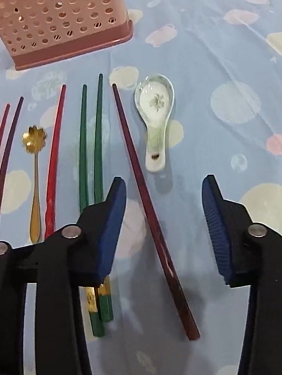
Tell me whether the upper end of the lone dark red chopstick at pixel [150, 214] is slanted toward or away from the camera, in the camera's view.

Away

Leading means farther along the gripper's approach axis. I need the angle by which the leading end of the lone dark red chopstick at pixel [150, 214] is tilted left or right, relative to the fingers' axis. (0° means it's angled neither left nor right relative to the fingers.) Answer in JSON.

{"direction": "left", "degrees": 21}

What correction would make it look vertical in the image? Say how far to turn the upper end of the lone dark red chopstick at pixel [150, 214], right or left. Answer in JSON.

{"turn": "right", "degrees": 18}

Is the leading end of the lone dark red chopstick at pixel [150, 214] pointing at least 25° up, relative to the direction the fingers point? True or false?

True

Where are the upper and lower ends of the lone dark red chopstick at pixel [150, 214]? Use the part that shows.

[113, 83] and [195, 340]

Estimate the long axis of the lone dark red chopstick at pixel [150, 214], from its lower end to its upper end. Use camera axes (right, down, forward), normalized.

[-0.25, -0.87, 0.42]

